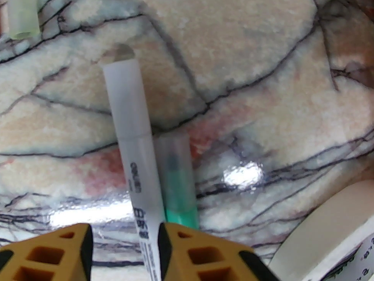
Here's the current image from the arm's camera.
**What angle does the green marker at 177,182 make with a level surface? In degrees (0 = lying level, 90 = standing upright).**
5 degrees.

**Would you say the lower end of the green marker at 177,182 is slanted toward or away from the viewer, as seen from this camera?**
Away from the viewer.

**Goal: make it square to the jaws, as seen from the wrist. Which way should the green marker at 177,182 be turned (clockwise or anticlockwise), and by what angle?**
Turn it clockwise by 11 degrees.

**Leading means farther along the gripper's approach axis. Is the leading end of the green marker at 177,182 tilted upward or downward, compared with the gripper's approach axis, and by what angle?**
Upward by 60 degrees.

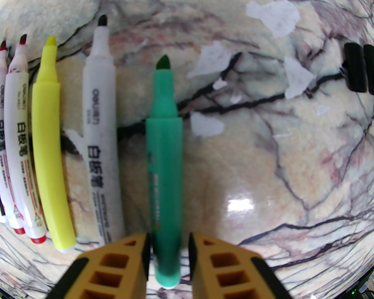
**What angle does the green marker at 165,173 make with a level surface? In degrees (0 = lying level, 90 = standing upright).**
2 degrees.

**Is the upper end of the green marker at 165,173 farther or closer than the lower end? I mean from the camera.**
Closer.

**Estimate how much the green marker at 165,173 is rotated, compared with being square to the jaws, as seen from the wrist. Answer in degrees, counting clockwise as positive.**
-2

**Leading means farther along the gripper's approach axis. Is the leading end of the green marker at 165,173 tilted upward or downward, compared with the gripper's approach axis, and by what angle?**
Upward by 71 degrees.

